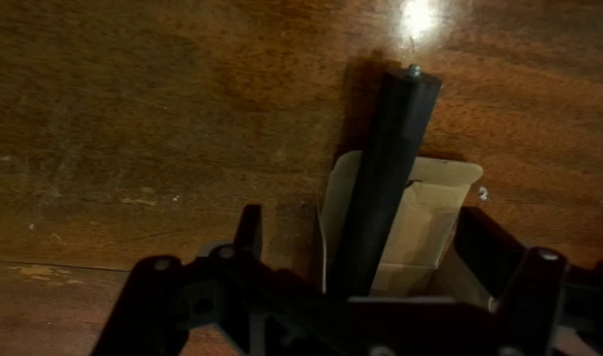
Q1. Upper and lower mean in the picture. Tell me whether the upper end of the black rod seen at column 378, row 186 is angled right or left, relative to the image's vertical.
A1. Right.

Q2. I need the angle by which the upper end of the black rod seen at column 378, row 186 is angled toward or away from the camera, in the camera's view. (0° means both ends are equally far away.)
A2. Toward by 30°.

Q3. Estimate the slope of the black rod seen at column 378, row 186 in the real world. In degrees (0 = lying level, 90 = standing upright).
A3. 0°.

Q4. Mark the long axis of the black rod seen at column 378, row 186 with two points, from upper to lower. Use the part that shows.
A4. column 413, row 64 and column 344, row 303

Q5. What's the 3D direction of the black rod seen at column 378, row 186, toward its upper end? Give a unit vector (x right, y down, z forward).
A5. x=0.14, y=-0.87, z=-0.48

